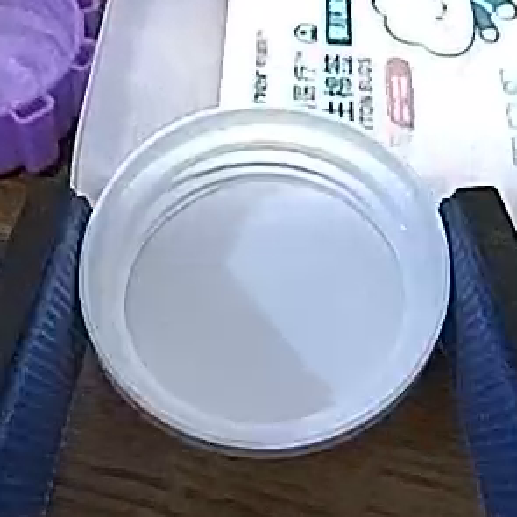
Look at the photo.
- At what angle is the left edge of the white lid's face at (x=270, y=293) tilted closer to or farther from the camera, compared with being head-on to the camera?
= Farther by 1°.
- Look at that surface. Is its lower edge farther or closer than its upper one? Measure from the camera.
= Closer.
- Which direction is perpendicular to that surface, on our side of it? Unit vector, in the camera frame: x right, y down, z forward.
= (-0.03, -0.35, -0.94)
